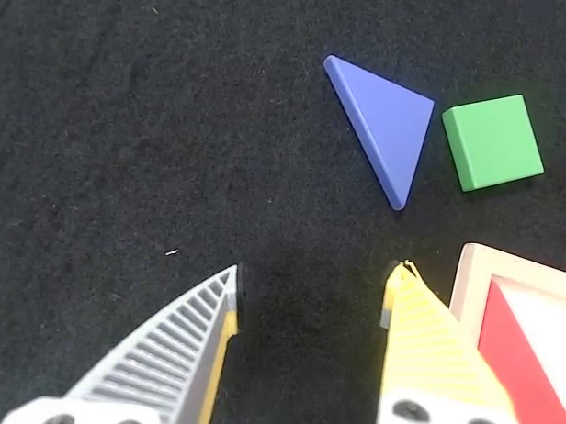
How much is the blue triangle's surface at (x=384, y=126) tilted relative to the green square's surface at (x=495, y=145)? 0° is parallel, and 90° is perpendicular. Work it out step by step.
Normal (right, down, forward): (0.25, -0.15, -0.96)
Other normal: (0.21, -0.09, -0.97)
Result: 4 deg
